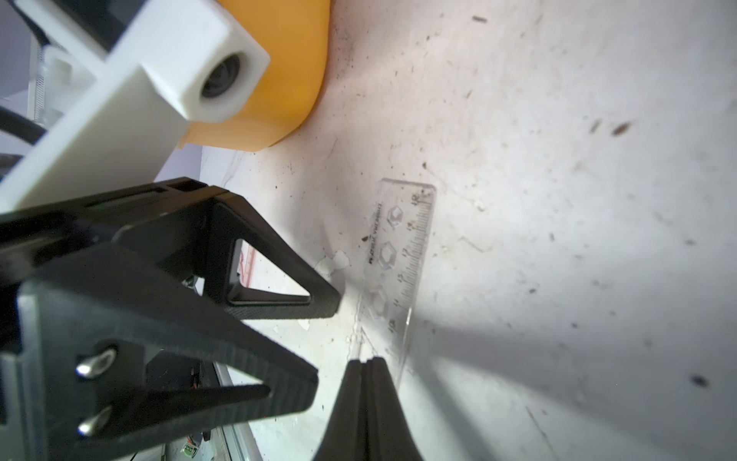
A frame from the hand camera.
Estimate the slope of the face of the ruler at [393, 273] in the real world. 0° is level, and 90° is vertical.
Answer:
0 deg
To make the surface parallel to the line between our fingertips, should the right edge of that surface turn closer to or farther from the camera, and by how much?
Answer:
turn it farther from the camera by 49 deg
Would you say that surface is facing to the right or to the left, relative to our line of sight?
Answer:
to the left
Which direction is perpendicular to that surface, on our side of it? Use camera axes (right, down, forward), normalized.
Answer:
[-0.75, -0.03, -0.66]
